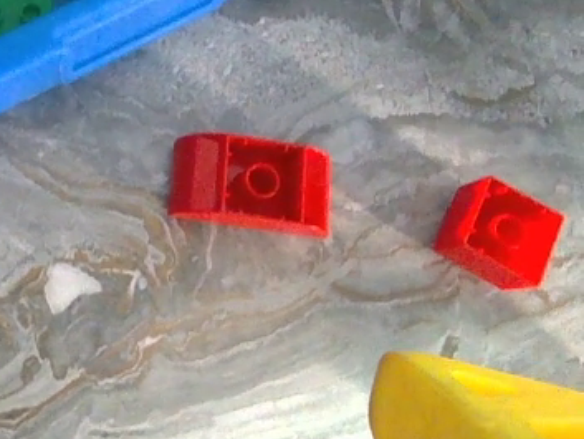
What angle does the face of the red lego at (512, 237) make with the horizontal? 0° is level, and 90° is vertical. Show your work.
Normal (right, down, forward): (0.24, -0.26, -0.94)
Up: (0.38, -0.16, -0.91)
Result: 10°.
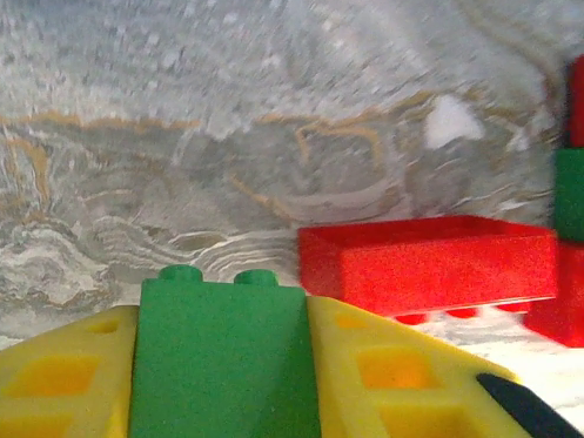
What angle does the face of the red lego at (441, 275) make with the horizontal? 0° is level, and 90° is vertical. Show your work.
Normal (right, down, forward): (0.32, 0.10, -0.94)
Up: (0.33, 0.15, -0.93)
Result: 3°.
